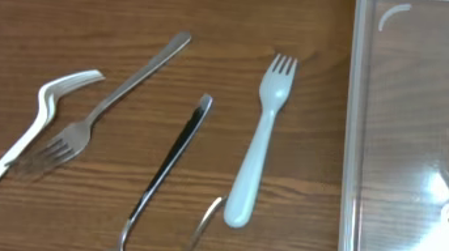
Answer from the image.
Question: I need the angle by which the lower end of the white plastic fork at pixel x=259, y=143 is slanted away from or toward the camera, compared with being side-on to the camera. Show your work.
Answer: Ends: lower x=234, y=227; upper x=286, y=55
Axis, upper to lower (right, down, forward): x=-0.30, y=0.89, z=-0.33
Result: 20° toward the camera

